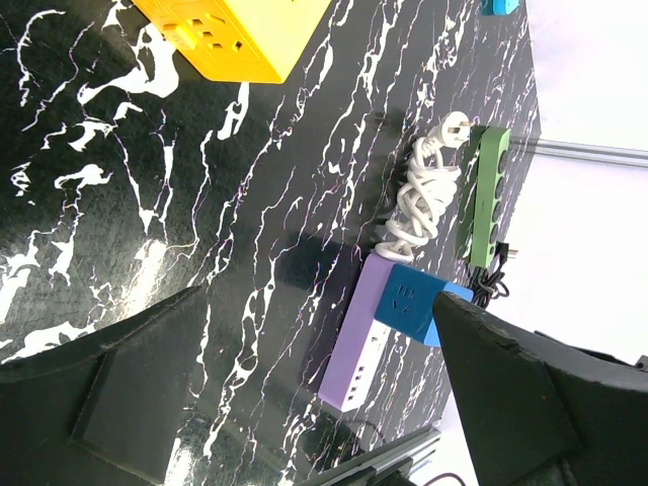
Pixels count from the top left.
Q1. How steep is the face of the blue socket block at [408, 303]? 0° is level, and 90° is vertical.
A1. 79 deg.

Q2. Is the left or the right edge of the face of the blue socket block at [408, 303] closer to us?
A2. Right.

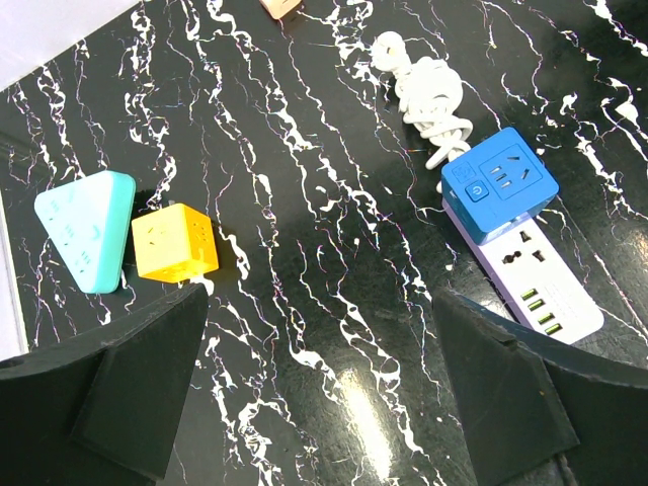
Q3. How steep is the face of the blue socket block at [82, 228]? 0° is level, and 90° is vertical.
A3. 9 deg.

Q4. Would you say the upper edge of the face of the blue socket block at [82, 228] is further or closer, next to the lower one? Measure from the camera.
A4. Further.

